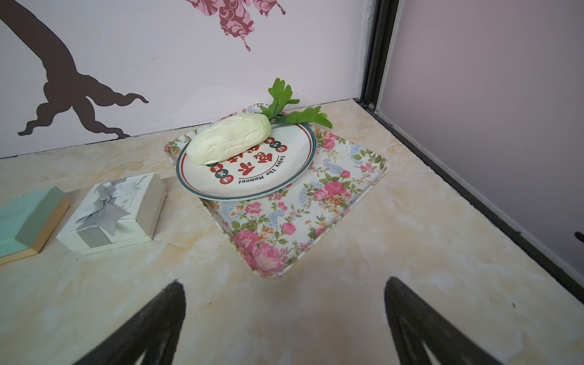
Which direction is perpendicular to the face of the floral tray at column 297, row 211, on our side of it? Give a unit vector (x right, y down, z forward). (-0.05, -0.72, -0.69)
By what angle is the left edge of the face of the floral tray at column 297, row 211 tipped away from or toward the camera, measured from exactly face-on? 2 deg away
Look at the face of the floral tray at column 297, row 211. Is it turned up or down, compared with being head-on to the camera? up
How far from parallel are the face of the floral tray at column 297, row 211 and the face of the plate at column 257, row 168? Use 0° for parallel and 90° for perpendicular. 2 deg
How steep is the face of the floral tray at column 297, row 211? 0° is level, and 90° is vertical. 1 deg
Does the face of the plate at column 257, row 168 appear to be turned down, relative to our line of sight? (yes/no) no
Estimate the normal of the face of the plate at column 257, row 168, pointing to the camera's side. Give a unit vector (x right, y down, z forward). (-0.07, -0.74, -0.67)
